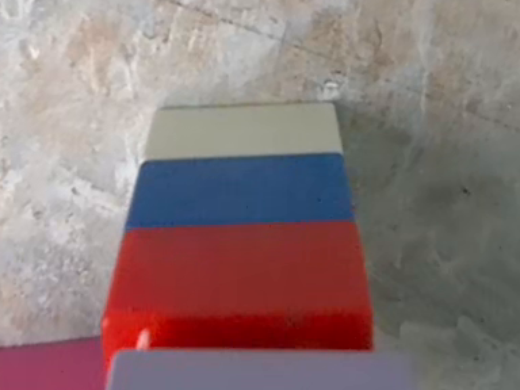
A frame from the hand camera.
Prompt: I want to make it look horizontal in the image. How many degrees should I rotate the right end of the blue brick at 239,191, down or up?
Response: turn it 2° down

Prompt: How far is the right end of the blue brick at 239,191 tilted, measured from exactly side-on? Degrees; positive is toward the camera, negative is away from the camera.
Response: 2

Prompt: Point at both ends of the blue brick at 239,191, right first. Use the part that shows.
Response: 351,188 and 127,195

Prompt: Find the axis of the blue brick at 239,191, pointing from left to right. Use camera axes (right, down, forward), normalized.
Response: [1.00, -0.03, 0.00]

